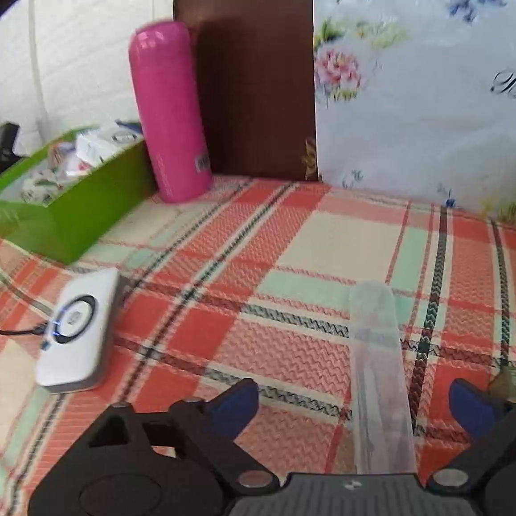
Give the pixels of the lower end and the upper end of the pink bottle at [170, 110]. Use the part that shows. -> [187, 200] and [161, 20]
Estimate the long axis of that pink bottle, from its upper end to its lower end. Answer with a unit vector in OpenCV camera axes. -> (0.13, 0.76, 0.64)
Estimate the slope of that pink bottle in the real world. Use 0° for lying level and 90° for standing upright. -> 88°.
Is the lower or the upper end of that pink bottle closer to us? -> Upper.
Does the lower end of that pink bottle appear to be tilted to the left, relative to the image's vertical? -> No.
